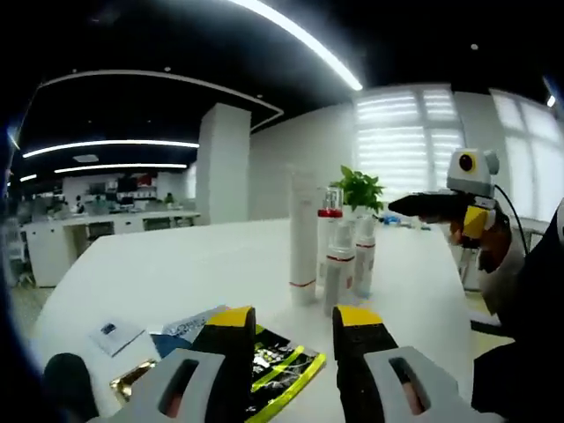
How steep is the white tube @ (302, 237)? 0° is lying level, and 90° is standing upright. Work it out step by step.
Ends: lower (302, 304); upper (302, 171)
Axis, upper to lower (right, down, forward): x=0.02, y=1.00, z=0.07
Up: x=0.01, y=-1.00, z=-0.05
Result: 88 deg
